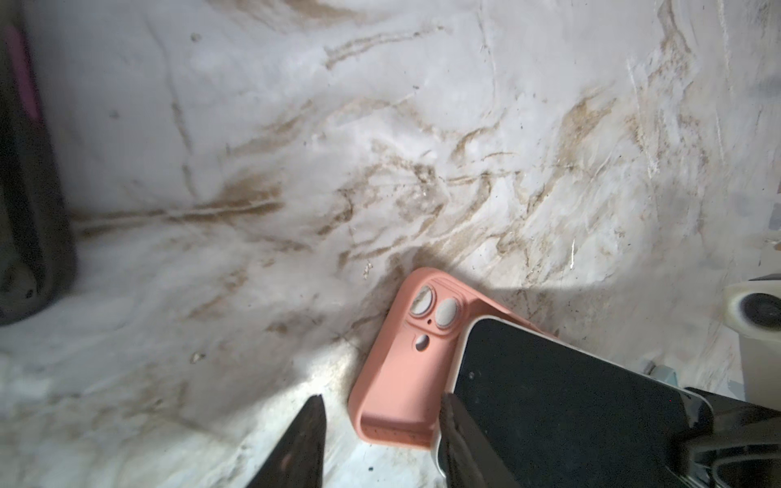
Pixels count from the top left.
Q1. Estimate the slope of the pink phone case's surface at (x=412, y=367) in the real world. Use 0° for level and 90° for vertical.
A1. 6°.

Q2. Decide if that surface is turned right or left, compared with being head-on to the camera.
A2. Right.

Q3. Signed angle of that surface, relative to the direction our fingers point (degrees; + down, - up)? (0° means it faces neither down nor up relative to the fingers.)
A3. -20

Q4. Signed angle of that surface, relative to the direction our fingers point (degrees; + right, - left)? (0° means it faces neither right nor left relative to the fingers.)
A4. 23

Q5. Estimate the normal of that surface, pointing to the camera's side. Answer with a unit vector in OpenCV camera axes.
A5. [0.39, 0.06, -0.92]

